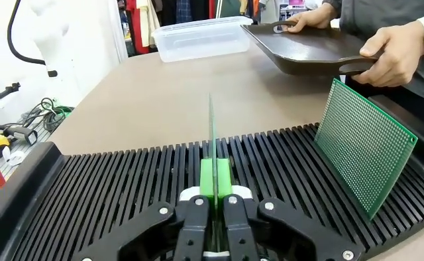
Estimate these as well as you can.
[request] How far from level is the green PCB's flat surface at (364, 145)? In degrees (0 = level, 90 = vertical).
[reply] 77°
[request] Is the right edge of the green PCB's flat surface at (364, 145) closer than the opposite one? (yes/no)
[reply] yes
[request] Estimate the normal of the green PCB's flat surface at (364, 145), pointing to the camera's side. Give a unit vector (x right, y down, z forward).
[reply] (-0.99, -0.07, -0.13)
